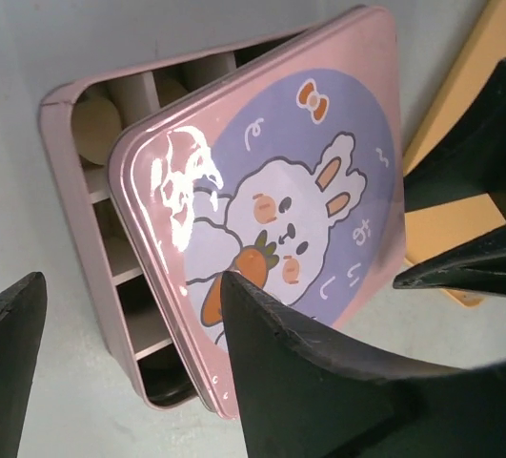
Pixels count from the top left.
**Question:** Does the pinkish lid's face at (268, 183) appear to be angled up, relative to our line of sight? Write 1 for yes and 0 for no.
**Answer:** 0

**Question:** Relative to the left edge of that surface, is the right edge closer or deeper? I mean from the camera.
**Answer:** deeper

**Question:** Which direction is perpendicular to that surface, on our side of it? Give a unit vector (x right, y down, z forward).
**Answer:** (0.69, 0.27, -0.67)

